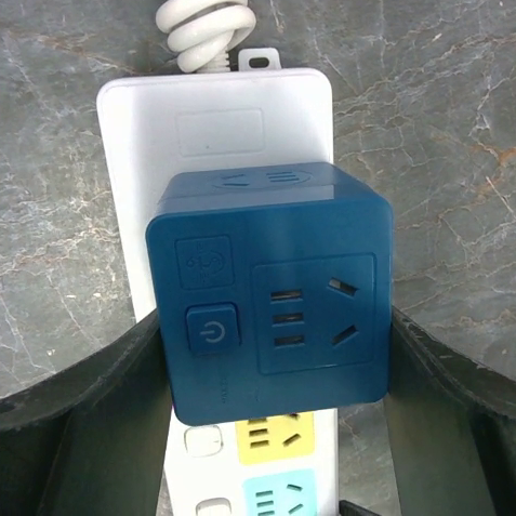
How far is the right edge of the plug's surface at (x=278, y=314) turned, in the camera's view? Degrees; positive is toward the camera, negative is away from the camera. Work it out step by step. Normal (right, down, forward): x=0.08, y=0.31, z=-0.95
Result: -8
